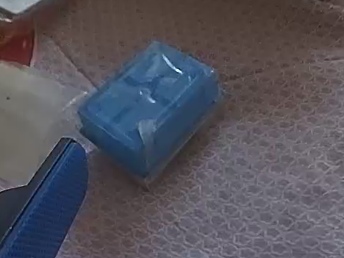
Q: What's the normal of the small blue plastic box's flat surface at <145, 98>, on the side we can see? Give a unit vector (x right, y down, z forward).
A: (-0.14, -0.58, -0.81)
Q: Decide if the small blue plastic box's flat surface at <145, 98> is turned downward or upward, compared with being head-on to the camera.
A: Upward
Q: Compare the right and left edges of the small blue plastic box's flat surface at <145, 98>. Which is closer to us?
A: The right edge
